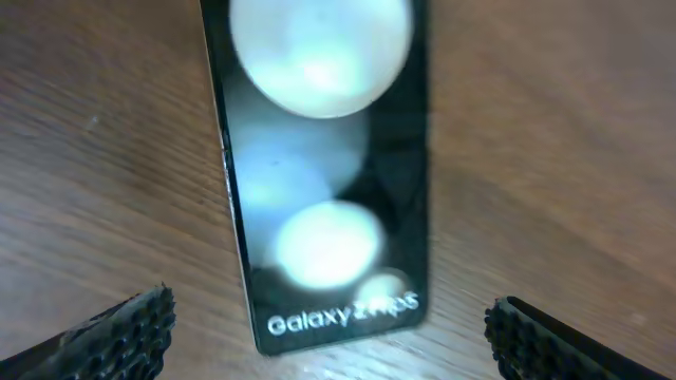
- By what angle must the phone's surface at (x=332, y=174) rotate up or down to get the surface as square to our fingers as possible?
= Turn it 11° down
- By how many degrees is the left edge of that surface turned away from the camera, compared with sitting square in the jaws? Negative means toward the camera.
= -12
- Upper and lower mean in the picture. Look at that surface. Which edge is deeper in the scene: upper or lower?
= Lower
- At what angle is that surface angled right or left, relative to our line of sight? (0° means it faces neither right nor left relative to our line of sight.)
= 11° right
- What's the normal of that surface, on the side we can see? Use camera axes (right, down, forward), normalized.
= x=0.21, y=0.26, z=-0.94
